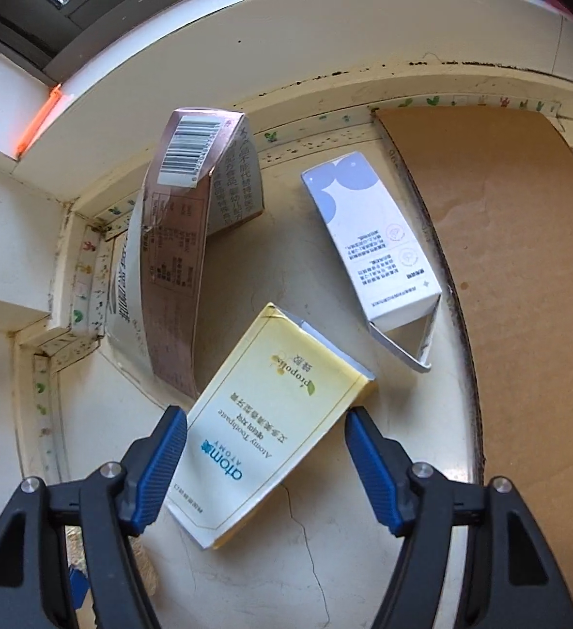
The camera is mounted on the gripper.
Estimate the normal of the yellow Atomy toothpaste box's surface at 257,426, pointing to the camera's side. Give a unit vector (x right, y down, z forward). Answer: x=-0.24, y=-0.11, z=-0.96
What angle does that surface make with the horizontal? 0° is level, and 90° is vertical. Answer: 6 degrees.
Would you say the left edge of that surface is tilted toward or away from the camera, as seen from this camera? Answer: Away.
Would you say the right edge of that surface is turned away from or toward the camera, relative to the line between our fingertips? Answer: Toward.
